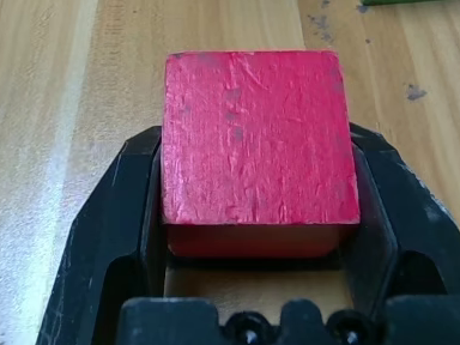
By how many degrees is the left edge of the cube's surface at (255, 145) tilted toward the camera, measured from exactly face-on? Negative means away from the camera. 5
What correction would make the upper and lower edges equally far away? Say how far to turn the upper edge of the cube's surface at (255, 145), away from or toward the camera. turn it toward the camera by 18 degrees
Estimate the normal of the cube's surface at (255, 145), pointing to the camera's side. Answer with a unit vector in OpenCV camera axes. x=0.03, y=-0.25, z=-0.97
